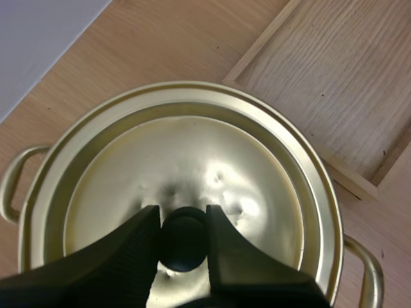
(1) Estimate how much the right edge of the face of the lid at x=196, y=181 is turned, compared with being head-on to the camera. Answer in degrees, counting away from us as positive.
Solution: -3
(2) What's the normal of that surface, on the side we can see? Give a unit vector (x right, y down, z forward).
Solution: [-0.01, -0.06, -1.00]
